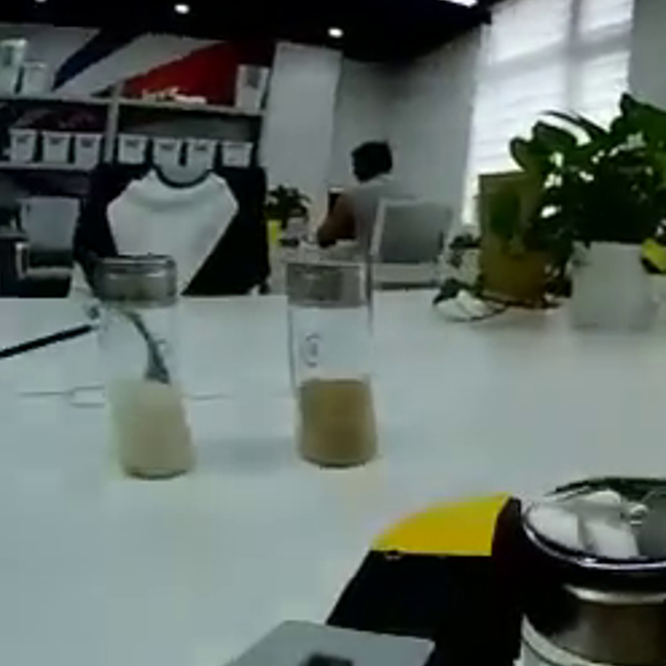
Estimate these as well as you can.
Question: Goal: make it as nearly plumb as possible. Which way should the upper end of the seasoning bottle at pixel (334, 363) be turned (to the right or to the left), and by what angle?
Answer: Turn it right by 2 degrees.

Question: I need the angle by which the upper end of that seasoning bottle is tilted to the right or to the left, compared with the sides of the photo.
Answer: Left by 5 degrees.

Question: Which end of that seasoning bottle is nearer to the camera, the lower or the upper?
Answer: Upper.

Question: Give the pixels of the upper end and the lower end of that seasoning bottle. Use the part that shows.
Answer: (329, 259) and (346, 466)

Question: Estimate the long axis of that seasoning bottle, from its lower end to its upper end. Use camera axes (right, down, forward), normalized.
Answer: [-0.05, -0.98, -0.20]

